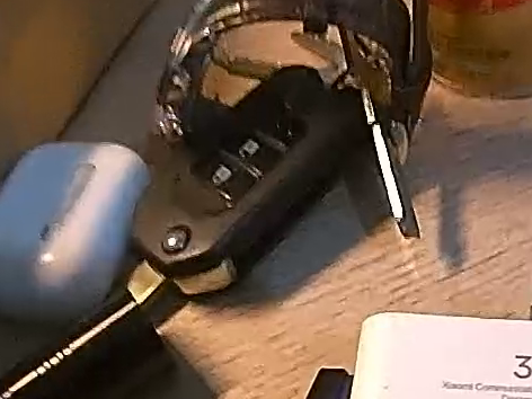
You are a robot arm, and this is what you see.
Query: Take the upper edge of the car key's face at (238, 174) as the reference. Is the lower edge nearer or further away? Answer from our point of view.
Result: Nearer.
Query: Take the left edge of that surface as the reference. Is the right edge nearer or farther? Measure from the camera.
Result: Nearer.
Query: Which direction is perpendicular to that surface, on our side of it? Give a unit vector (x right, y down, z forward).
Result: (-0.28, -0.57, -0.77)
